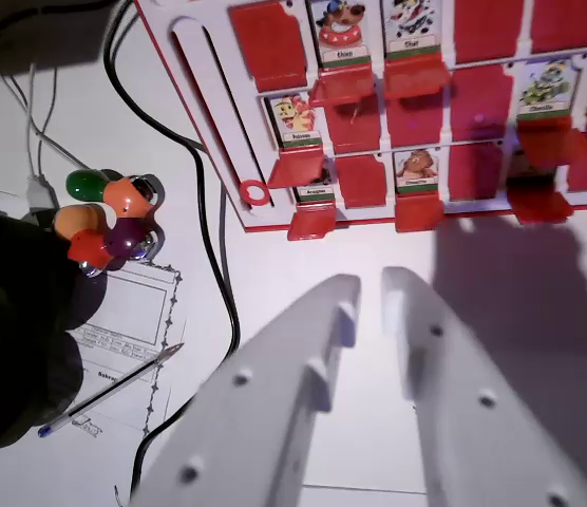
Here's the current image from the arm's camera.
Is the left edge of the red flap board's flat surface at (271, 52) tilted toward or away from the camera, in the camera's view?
Away.

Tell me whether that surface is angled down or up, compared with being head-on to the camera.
Down.

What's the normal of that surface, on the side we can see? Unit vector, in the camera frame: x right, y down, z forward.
x=-0.13, y=0.70, z=-0.70

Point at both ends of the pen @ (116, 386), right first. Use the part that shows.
(182, 344) and (38, 435)

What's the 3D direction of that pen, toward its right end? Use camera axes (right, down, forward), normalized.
x=0.80, y=-0.52, z=-0.29

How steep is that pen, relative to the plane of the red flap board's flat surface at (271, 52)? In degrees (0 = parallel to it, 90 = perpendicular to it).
15 deg.

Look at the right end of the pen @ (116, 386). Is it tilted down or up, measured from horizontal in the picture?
Up.

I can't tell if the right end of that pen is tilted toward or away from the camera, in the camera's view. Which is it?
Toward.

